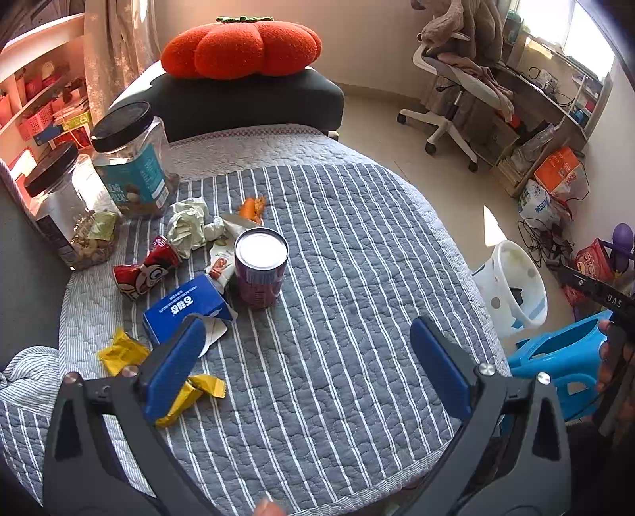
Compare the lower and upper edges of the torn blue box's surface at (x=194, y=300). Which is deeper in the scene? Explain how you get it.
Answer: Normal (right, down, forward): x=0.18, y=-0.54, z=-0.82
Result: the upper edge
